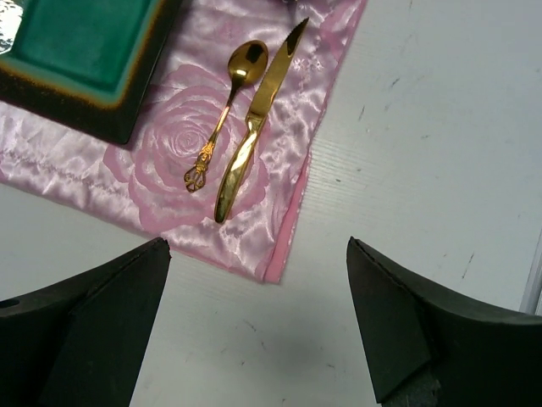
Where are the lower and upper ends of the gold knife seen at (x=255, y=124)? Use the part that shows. (x=216, y=221) and (x=299, y=15)
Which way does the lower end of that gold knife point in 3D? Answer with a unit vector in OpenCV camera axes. [-0.37, 0.93, -0.03]
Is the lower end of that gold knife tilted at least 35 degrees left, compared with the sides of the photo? No
